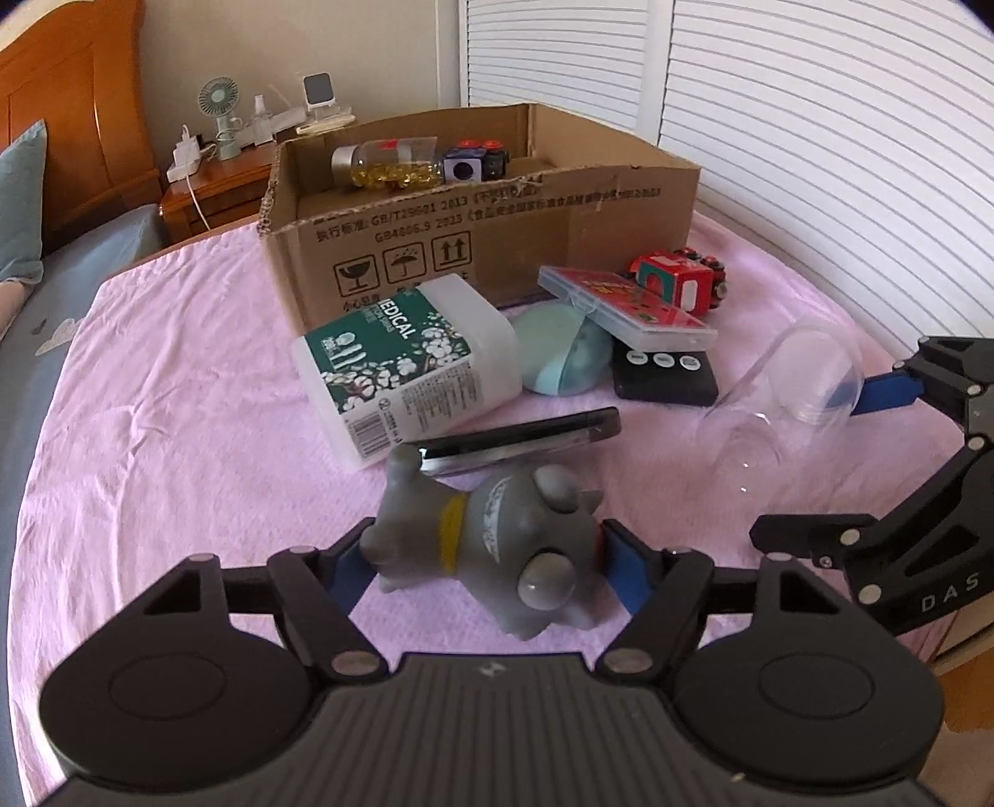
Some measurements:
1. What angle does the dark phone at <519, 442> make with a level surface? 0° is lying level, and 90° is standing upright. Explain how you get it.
Ends: right <620, 419>; left <418, 463>
Axis, left to right (right, down, forward): [0.92, -0.17, 0.34]
Up: [0.00, -0.68, -0.73]
Result: 8 degrees.
